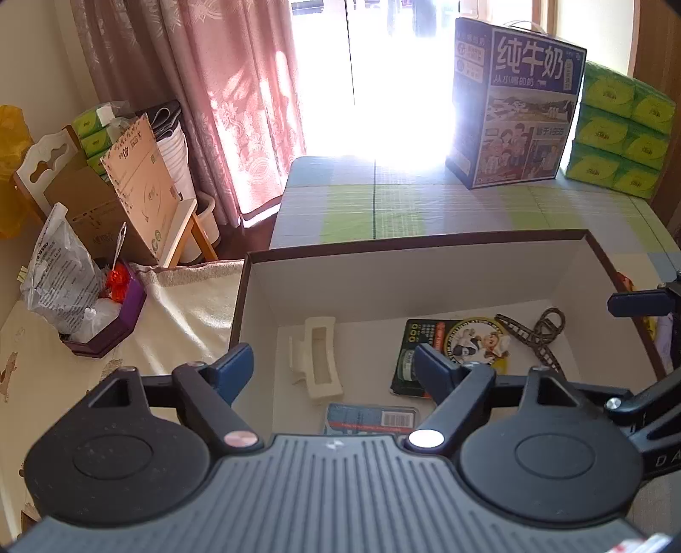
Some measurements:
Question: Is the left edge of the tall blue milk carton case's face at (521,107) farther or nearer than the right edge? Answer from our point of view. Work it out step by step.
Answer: Normal (right, down, forward): [0.22, 0.73, -0.64]
Result: Nearer

